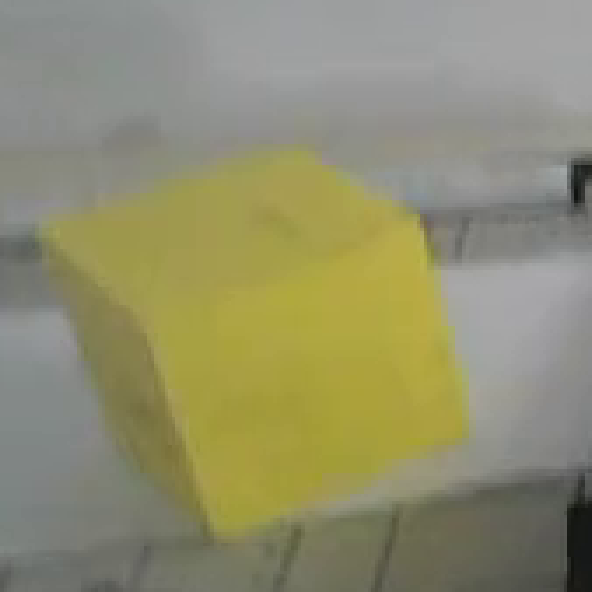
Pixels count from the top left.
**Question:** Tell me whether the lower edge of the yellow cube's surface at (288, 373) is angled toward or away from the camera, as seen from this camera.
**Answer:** Away.

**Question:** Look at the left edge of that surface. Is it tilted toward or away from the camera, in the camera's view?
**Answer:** Toward.

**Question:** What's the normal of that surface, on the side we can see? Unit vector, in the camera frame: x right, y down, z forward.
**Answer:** [0.39, 0.38, -0.84]

